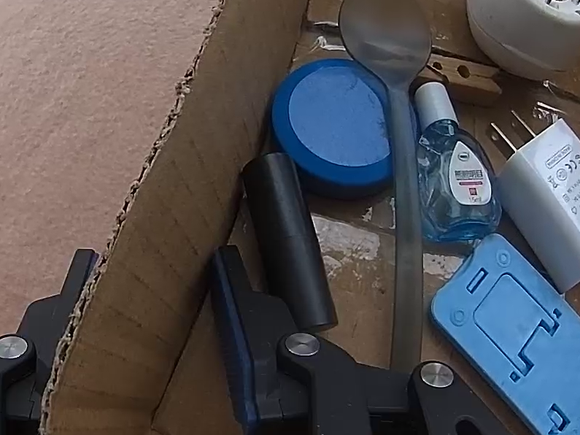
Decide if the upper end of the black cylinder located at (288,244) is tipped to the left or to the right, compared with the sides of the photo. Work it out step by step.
Ends: upper (261,155); lower (313,333)
Result: left
